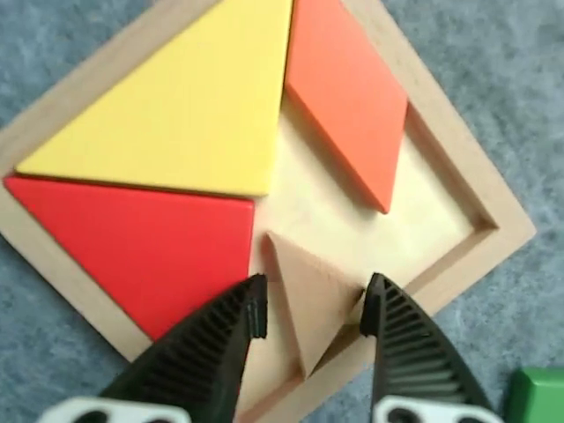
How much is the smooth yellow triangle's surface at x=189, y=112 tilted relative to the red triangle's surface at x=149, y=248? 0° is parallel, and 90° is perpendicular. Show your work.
Normal (right, down, forward): (0.08, 0.14, -0.99)
Other normal: (0.08, 0.17, -0.98)
Result: 2°.

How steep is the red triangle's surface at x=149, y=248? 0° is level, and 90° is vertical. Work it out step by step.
Normal (right, down, forward): (0.08, 0.17, -0.98)
Up: (0.06, 0.14, -0.99)
Result: 2°.

